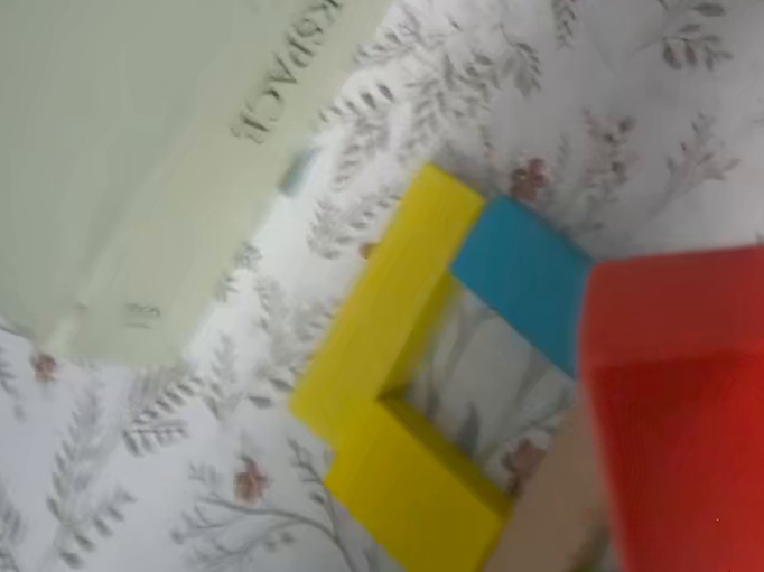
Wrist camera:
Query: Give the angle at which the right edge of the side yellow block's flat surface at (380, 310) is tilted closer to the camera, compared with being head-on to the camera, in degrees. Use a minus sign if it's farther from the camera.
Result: 40
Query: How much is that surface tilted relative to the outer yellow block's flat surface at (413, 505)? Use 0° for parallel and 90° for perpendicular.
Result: 1 deg
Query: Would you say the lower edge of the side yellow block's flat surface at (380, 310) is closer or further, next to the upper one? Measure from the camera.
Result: closer
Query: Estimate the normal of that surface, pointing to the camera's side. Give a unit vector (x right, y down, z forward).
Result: [-0.64, -0.16, -0.75]
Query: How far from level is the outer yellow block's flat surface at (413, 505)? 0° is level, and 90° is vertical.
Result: 1 deg
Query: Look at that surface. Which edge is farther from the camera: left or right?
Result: the left edge
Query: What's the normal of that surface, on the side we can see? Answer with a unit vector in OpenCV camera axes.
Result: [-0.63, -0.18, -0.75]
